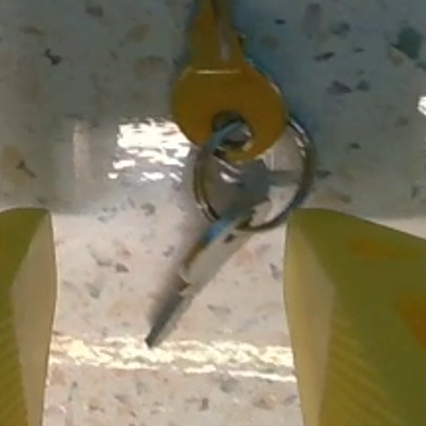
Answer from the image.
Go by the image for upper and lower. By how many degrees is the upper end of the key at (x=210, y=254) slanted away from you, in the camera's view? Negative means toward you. -35
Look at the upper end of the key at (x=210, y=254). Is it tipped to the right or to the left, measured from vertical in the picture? right
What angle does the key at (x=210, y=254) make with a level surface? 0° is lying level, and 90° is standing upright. 1 degree
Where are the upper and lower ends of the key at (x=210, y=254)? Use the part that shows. (x=273, y=171) and (x=144, y=343)
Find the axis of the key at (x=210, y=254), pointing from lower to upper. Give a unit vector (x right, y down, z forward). [0.52, -0.68, -0.52]
